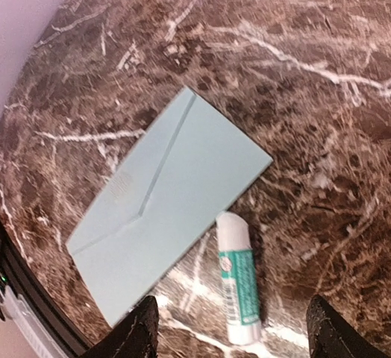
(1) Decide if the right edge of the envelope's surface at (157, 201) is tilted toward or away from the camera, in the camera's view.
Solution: toward
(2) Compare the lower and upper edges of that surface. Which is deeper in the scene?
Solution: upper
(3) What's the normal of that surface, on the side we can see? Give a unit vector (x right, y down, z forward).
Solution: (-0.46, -0.19, -0.87)
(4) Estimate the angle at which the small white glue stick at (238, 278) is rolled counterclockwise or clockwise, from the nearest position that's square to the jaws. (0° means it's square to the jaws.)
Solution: 7 degrees counterclockwise
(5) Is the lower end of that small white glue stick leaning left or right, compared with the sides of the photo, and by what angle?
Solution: 6 degrees right
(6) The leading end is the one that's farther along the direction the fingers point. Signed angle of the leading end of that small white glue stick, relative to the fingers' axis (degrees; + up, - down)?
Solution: 49
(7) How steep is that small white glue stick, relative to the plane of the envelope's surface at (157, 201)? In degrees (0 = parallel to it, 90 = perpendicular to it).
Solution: 2 degrees
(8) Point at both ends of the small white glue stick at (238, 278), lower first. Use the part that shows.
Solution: (245, 345) and (231, 211)
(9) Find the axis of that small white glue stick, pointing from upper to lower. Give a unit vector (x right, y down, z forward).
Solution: (0.05, 0.96, -0.29)
